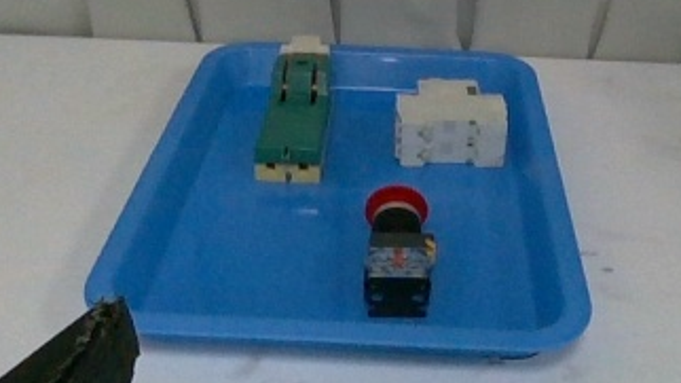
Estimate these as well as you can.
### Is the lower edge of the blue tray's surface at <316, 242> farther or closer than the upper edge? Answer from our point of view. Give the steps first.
Normal (right, down, forward): [-0.01, -0.81, -0.59]
Result: closer

